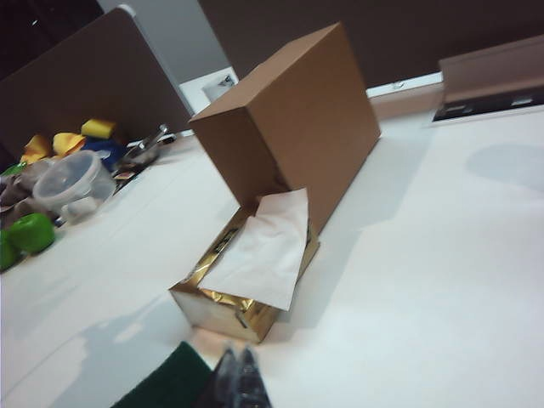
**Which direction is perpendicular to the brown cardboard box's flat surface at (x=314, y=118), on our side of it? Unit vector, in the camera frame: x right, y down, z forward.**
x=0.76, y=-0.03, z=-0.65

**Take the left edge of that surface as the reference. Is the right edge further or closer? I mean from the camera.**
Further.

